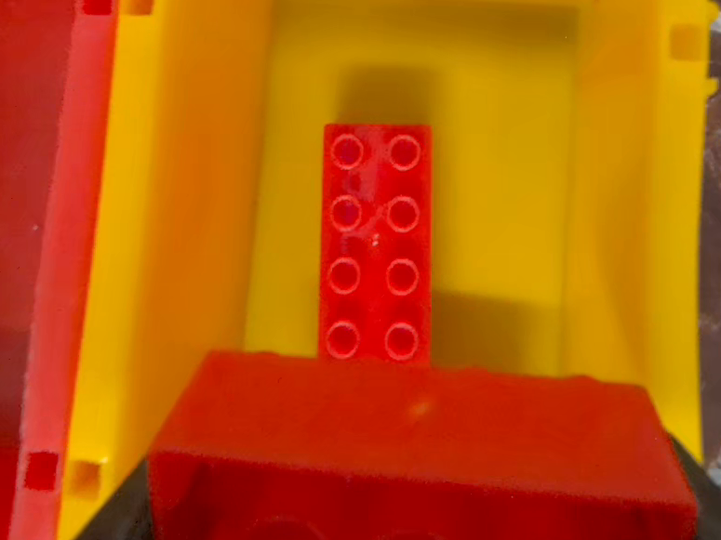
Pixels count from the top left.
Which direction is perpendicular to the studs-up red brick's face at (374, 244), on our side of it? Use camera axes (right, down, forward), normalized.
x=-0.04, y=0.11, z=-0.99
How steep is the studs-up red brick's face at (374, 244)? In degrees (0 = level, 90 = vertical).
5 degrees
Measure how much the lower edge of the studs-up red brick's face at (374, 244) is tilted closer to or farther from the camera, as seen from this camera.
farther from the camera by 4 degrees
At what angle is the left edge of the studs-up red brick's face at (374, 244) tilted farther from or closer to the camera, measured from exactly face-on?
farther from the camera by 1 degree
